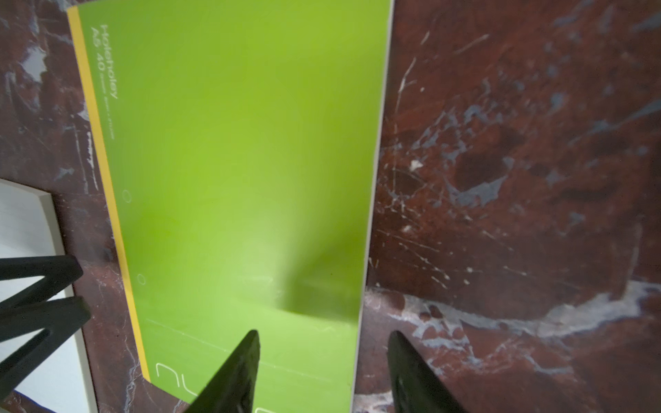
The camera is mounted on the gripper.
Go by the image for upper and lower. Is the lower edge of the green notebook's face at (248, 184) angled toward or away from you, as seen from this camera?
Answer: Away from me.
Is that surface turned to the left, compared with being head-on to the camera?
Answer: Yes.
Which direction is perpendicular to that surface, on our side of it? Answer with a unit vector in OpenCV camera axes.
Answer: [-0.23, 0.25, -0.94]
